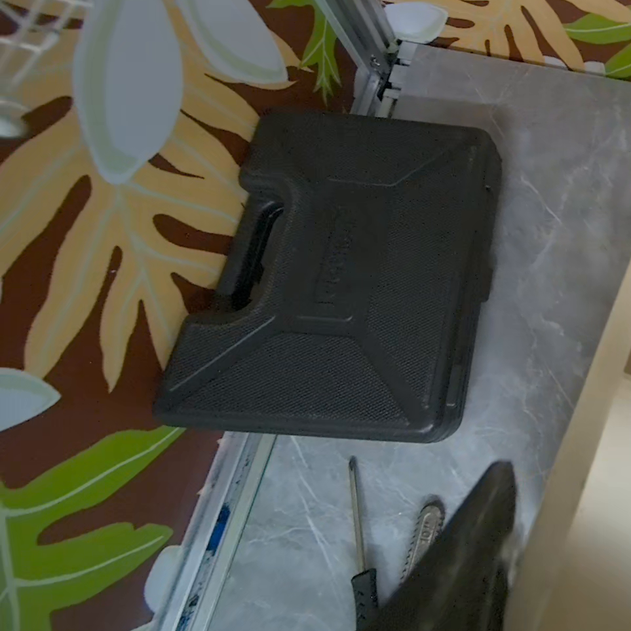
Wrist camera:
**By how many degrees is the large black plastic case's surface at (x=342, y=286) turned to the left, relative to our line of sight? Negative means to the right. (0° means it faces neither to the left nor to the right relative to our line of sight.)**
26

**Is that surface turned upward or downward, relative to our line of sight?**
Upward.

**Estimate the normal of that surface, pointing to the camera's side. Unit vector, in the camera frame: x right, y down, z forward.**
[-0.46, -0.22, -0.86]

